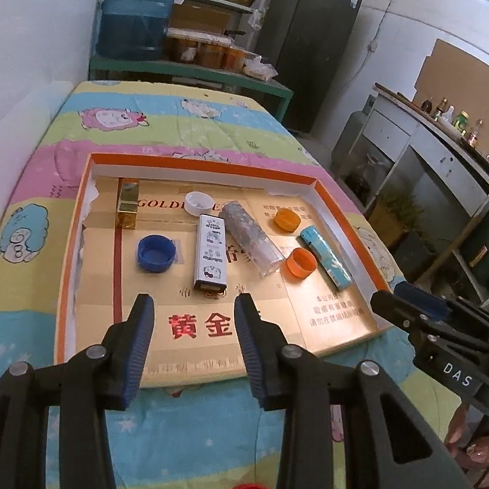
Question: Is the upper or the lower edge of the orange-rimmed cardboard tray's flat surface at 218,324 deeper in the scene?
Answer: the upper edge

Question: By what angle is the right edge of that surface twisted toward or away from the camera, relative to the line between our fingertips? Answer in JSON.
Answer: {"direction": "away", "degrees": 13}

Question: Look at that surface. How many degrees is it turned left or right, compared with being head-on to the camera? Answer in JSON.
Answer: {"direction": "right", "degrees": 19}

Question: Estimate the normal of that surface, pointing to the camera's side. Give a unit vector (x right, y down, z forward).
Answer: x=0.37, y=-0.63, z=-0.68

